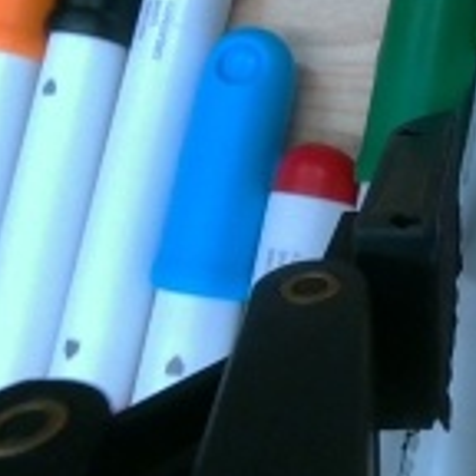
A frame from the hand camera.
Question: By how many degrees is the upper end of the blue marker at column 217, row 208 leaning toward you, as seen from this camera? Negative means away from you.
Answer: -3

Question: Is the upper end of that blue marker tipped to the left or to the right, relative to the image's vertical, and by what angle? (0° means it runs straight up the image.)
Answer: Right by 12 deg

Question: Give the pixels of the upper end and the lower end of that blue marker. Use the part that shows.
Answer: column 257, row 29 and column 175, row 403

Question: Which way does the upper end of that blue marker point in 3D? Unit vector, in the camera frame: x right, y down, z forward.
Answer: (0.18, -0.98, 0.02)

